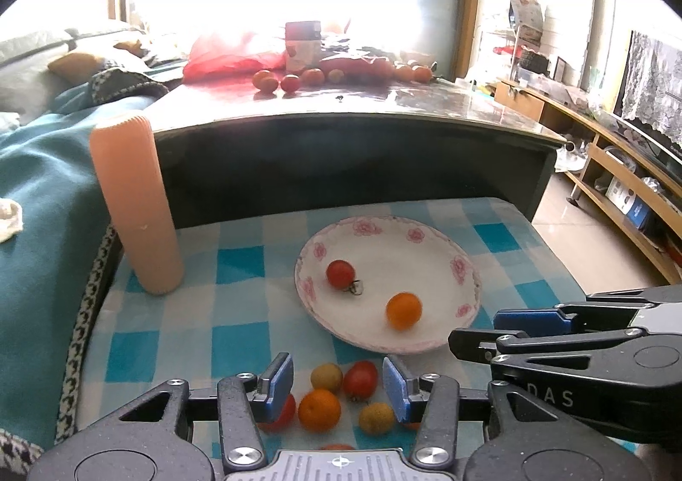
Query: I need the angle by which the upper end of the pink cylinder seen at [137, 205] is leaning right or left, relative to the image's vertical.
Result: Left by 16°
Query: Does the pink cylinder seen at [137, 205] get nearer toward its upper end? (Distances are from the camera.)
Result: Yep
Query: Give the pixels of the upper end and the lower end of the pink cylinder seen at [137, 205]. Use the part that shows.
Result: [116, 116] and [168, 292]
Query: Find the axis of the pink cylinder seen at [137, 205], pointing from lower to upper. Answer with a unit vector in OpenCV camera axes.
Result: (0.08, -0.80, -0.60)
